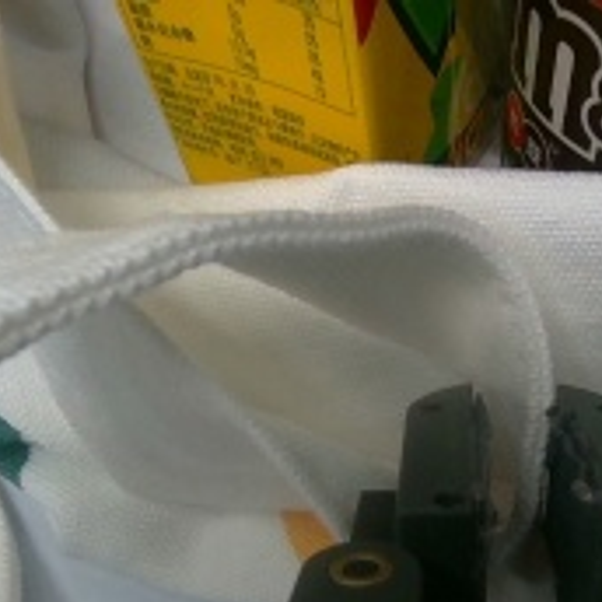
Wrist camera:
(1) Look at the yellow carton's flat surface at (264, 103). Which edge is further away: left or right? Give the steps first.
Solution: Normal (right, down, forward): [-0.47, 0.73, -0.50]
Result: left
